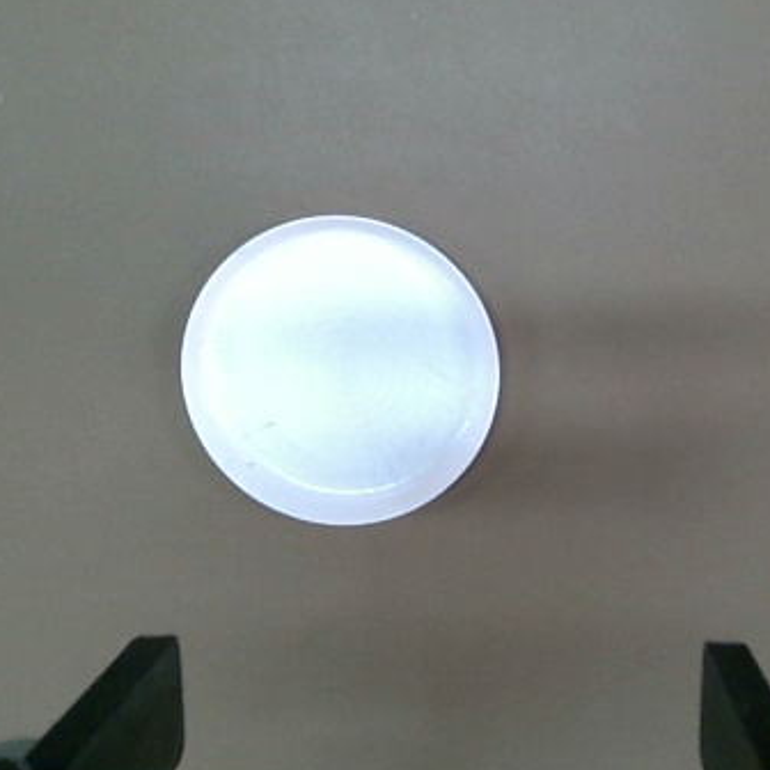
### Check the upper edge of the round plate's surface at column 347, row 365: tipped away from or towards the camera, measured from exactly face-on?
towards the camera

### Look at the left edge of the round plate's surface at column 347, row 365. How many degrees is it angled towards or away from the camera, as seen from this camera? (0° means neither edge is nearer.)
9° away from the camera

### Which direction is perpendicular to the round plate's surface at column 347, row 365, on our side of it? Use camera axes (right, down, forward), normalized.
x=-0.11, y=0.22, z=-0.97

